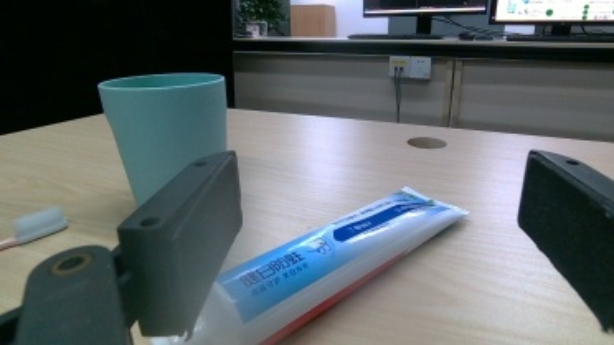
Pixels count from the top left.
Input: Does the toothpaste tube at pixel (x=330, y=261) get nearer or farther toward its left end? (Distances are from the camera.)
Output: nearer
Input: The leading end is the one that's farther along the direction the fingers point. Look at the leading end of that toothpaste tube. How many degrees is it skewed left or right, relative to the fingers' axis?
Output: right by 41 degrees
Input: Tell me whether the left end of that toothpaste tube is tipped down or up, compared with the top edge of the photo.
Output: down
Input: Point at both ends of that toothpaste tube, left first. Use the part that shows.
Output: (x=186, y=340) and (x=454, y=192)
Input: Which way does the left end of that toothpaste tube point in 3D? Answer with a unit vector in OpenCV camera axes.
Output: x=-0.74, y=0.20, z=-0.65
